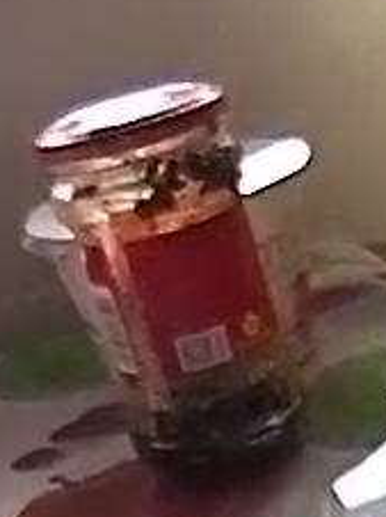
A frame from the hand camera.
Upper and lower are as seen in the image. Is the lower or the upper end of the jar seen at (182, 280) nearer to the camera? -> Upper
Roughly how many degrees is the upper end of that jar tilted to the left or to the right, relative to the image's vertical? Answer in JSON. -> {"direction": "left", "degrees": 15}
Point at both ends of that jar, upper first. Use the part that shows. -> (129, 92) and (233, 470)
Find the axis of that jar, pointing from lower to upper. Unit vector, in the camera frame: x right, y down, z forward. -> [-0.24, -0.94, -0.26]
